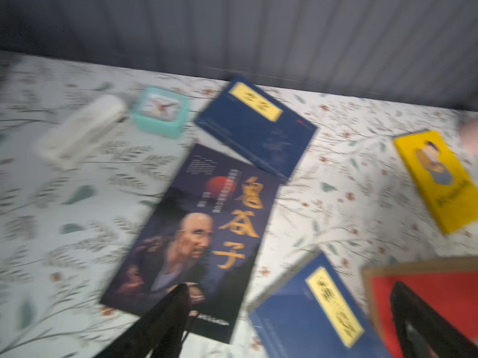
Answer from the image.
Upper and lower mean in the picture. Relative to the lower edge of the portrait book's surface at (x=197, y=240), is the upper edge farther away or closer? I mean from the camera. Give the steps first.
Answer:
Normal (right, down, forward): (0.06, -0.41, -0.91)
Result: farther away
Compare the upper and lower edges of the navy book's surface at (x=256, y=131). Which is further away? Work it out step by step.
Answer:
Normal (right, down, forward): (0.05, -0.35, -0.93)
Result: the upper edge
